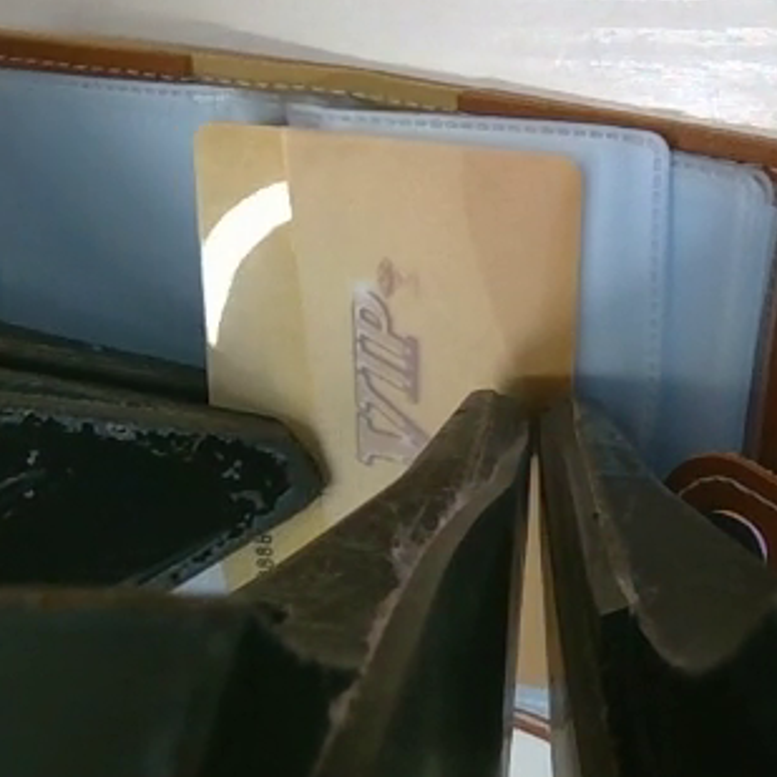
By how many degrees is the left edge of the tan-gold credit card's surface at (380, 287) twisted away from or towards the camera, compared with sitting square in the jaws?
22 deg away
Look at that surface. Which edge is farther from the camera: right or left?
left
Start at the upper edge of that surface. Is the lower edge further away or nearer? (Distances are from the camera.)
further away
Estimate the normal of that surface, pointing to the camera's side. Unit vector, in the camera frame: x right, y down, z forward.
(-0.50, 0.38, -0.78)
